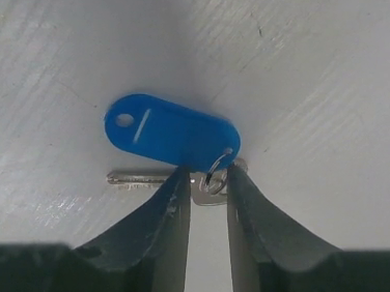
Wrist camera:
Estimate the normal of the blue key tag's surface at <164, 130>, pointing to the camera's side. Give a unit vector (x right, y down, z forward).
[0.18, 0.49, -0.85]
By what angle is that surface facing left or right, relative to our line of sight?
Right by 8°.
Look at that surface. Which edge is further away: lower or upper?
Lower.
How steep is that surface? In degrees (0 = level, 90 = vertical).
7°.
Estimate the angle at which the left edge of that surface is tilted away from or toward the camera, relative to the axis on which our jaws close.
Toward by 13°.
